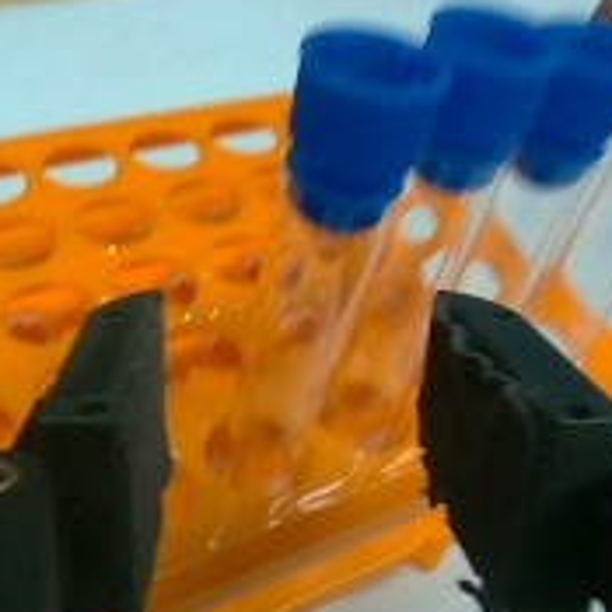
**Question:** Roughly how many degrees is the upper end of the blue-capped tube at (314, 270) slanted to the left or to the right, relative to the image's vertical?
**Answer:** 17 degrees to the right

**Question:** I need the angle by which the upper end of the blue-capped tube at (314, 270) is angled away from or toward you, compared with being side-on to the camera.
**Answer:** 50 degrees toward me

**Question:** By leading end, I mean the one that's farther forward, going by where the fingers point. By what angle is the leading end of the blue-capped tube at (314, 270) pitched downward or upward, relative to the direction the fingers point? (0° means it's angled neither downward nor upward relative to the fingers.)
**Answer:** 57 degrees downward

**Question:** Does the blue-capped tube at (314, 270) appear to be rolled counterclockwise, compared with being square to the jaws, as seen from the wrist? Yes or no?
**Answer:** No

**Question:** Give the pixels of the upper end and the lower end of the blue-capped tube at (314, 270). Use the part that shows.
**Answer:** (384, 34) and (247, 491)

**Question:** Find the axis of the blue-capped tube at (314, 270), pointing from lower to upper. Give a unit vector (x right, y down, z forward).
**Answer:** x=0.20, y=-0.65, z=-0.73

